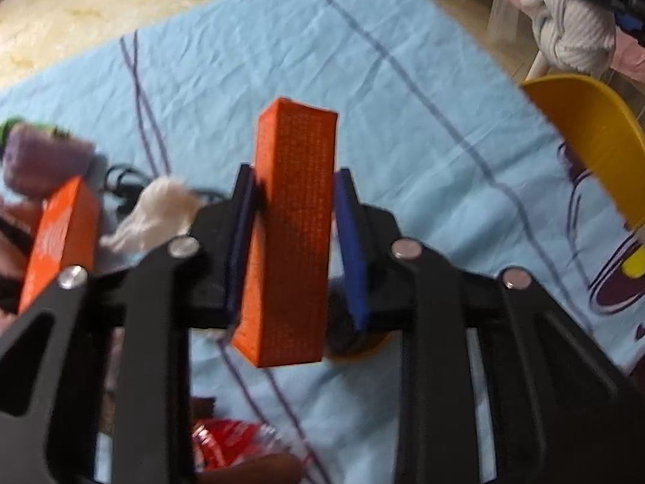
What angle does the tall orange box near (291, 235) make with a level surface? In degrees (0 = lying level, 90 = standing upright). 21°
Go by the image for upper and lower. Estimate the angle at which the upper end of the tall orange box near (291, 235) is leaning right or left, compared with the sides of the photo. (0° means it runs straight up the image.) 3° right
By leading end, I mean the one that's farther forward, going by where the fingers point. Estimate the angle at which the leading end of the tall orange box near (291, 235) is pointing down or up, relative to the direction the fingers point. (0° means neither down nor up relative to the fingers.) 55° up
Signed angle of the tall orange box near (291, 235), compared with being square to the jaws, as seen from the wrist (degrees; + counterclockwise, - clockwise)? -3
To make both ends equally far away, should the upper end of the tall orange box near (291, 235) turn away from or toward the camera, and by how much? turn it 3° away from the camera
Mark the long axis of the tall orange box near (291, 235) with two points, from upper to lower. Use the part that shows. (298, 99) and (284, 368)
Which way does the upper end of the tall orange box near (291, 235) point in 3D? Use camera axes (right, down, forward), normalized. x=0.04, y=-1.00, z=-0.06
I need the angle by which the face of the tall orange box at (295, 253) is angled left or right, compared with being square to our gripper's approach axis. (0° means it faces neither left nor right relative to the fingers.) 19° right
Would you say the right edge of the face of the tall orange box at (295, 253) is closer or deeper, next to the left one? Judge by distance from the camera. deeper
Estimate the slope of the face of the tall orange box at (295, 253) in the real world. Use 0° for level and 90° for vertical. 30°
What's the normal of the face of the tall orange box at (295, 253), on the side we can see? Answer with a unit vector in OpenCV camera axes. x=0.36, y=0.07, z=-0.93
